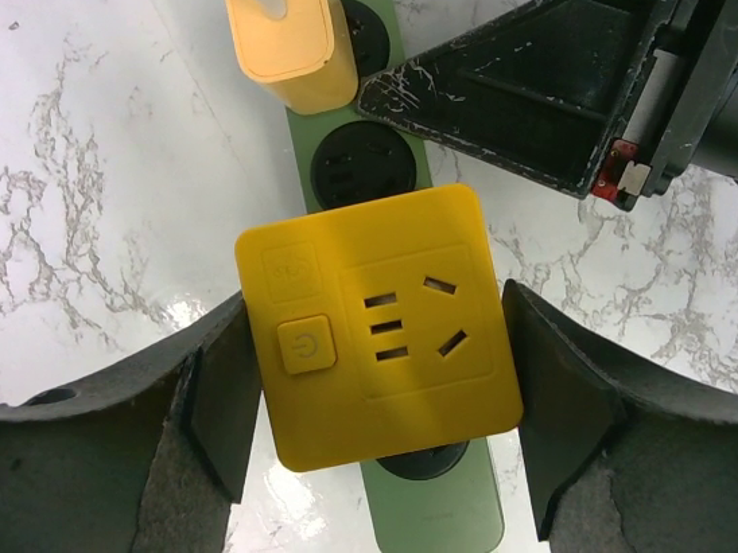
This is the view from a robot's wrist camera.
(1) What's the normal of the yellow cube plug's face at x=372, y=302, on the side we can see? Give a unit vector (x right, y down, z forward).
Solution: (-0.07, 0.13, -0.99)
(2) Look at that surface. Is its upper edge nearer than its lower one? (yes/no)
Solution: Yes
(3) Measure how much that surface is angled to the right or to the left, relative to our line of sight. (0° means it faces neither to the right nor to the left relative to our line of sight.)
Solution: To the left by 4°
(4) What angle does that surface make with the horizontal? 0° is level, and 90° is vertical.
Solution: 10°
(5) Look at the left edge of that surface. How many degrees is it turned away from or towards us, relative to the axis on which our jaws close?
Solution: Away from us by 1°
